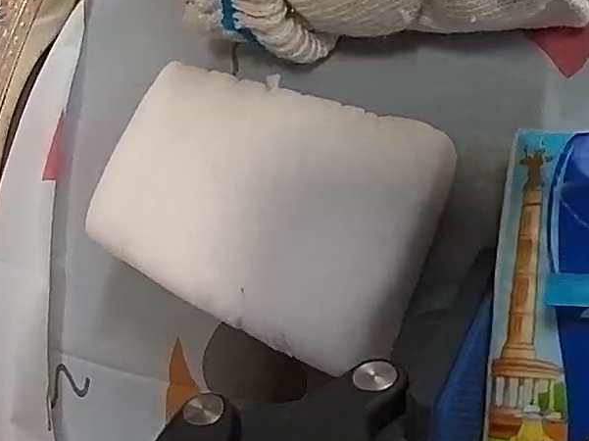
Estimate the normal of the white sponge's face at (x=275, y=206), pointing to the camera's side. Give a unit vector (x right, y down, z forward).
x=-0.48, y=-0.29, z=-0.83

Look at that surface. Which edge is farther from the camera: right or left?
Left.

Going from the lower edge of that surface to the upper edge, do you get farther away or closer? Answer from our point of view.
Farther away.

